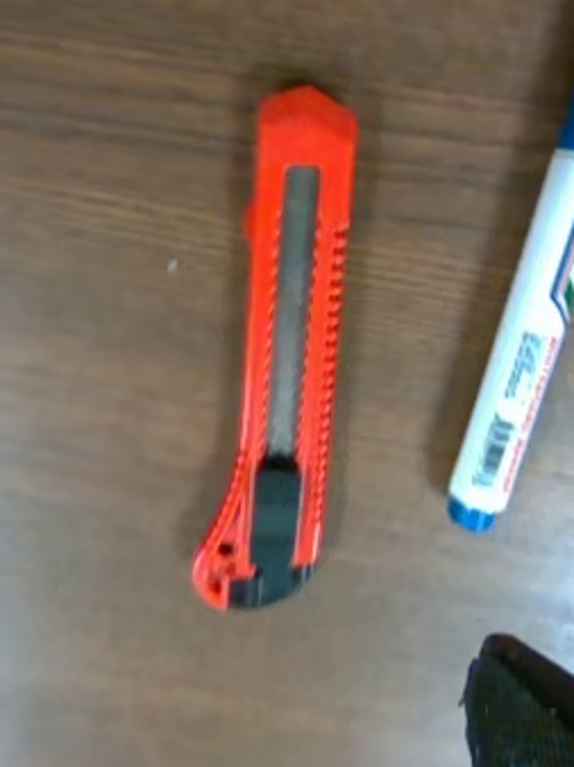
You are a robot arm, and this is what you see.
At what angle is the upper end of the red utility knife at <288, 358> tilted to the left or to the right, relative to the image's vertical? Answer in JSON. {"direction": "right", "degrees": 5}
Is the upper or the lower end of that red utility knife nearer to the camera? upper
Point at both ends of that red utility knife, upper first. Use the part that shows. <312, 87> and <264, 615>
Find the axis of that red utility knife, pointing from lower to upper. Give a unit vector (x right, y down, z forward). x=0.08, y=-0.95, z=-0.30
